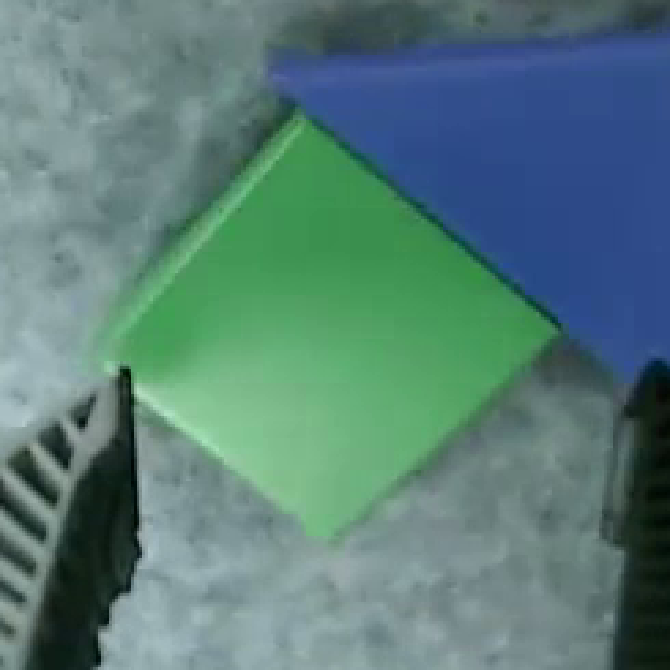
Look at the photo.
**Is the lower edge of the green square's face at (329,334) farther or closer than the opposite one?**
Farther

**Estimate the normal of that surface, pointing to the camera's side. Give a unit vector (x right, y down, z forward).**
x=0.04, y=0.39, z=-0.92

